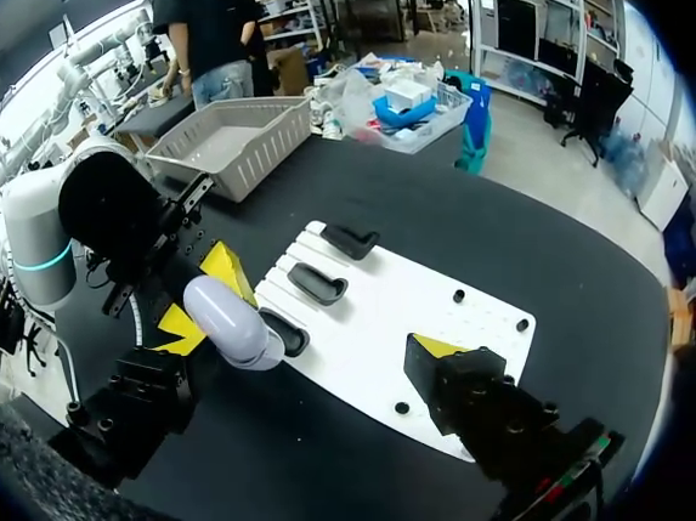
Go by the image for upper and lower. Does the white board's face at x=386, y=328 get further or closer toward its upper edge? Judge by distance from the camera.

further

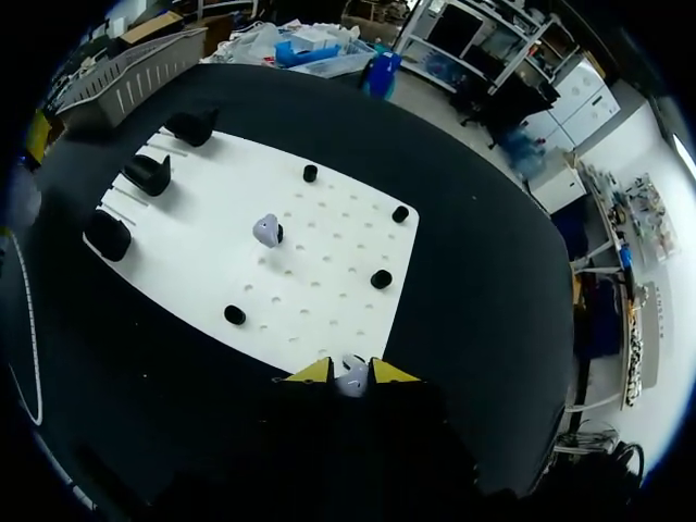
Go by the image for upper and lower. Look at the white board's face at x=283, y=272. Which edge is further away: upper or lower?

upper

